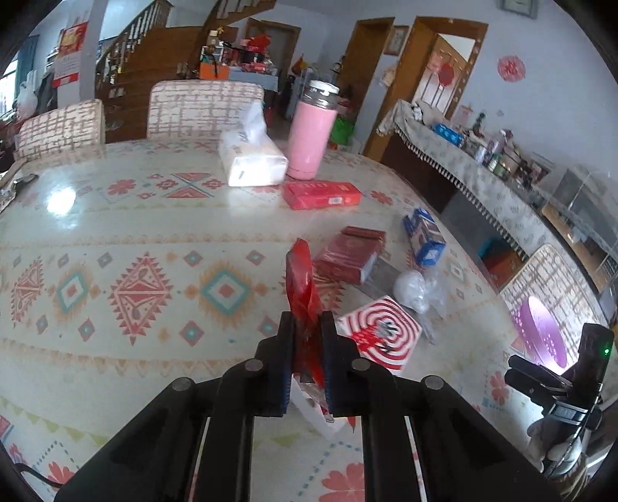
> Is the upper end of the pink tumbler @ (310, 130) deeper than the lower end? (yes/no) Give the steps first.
Ends: upper (321, 81); lower (299, 179)
Axis, lower to upper (right, down, forward): [0.20, -0.77, -0.61]
Result: No
